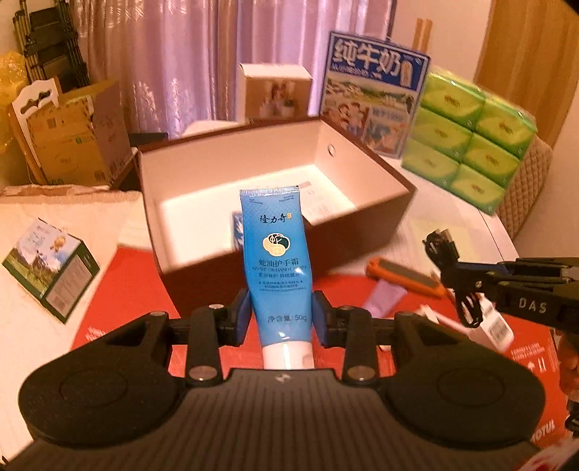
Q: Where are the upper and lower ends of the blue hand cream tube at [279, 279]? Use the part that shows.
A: [269, 187] and [289, 371]
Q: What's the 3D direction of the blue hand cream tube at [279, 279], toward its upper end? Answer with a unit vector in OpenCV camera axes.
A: (-0.12, -0.87, 0.48)
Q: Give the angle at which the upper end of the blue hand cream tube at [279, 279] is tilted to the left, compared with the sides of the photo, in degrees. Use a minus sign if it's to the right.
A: 6
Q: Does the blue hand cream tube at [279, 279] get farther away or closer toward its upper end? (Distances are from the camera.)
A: Farther away
